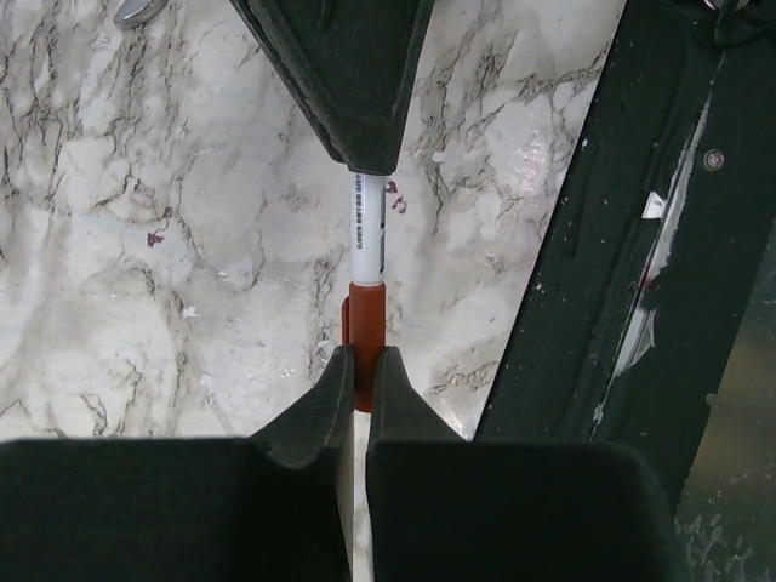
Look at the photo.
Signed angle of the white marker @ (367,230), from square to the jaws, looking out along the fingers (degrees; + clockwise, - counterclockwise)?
1

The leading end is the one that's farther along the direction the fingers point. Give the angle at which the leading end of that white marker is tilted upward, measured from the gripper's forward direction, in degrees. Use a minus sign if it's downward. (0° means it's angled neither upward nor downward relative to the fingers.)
61

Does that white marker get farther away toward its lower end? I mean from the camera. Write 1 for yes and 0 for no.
1

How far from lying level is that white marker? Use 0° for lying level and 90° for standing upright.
21°

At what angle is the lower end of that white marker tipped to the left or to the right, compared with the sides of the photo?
0°

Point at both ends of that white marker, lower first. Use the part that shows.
(367,285) and (367,174)

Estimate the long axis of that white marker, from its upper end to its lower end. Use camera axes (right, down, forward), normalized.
(-0.02, 0.94, 0.35)

